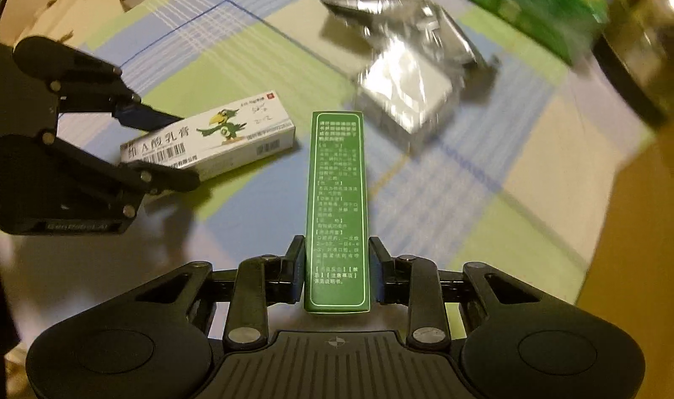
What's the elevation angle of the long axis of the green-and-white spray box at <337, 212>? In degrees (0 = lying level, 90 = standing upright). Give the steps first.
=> Ends: upper <337, 111>; lower <337, 313>
Axis, lower to upper (right, down, forward): [0.00, -0.92, 0.38]
Up: [0.05, -0.38, -0.93]
Result: 0 degrees
